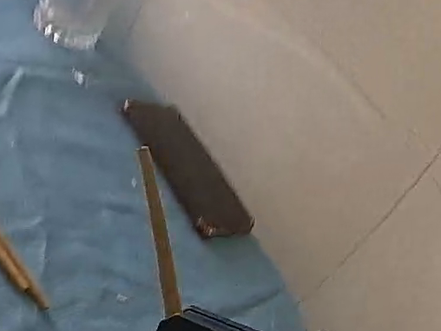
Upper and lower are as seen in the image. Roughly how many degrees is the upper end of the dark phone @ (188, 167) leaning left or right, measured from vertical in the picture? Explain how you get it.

Ends: upper (134, 94); lower (237, 242)
Result: 35° left

